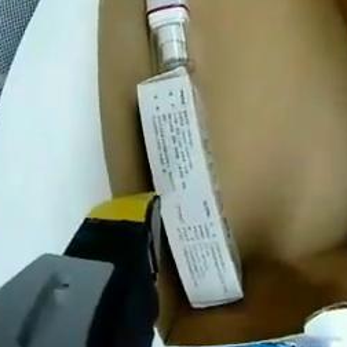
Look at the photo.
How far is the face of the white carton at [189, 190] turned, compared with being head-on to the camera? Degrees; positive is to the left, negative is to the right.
9

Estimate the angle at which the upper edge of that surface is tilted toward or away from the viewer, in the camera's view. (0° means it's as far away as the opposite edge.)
toward by 7 degrees

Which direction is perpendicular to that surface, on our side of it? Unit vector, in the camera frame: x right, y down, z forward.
x=-0.20, y=0.06, z=-0.98

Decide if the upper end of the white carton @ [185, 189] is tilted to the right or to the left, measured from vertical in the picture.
left

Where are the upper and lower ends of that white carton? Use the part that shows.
[163, 70] and [219, 304]

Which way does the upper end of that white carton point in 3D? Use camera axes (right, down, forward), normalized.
x=-0.19, y=-0.98, z=-0.02

